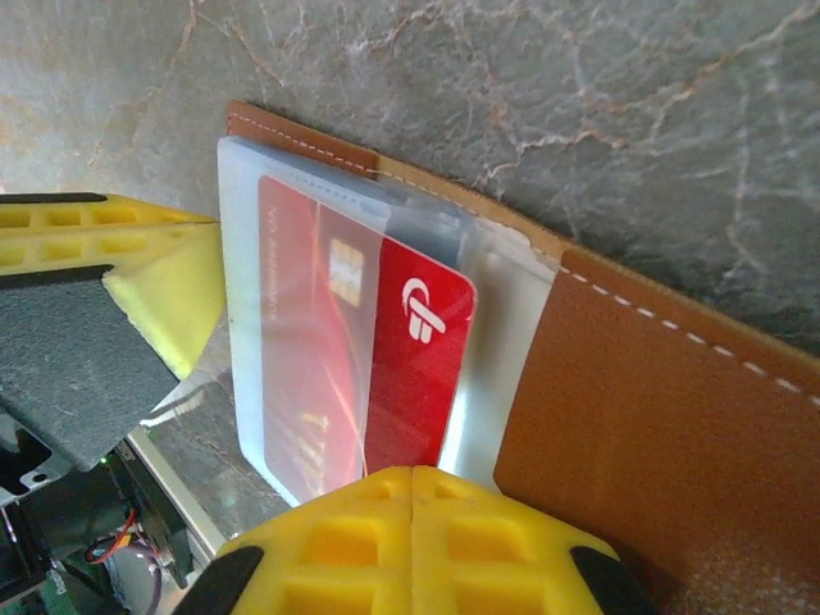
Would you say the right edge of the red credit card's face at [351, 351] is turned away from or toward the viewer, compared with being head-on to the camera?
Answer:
Toward.
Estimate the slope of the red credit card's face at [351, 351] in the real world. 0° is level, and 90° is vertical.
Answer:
3°.
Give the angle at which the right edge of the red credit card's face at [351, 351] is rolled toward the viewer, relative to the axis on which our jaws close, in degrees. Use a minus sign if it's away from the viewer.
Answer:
43
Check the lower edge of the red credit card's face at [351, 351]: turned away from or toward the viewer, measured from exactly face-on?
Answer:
Away.
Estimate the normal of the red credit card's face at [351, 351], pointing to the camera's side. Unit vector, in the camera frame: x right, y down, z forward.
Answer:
(-0.69, 0.26, -0.67)
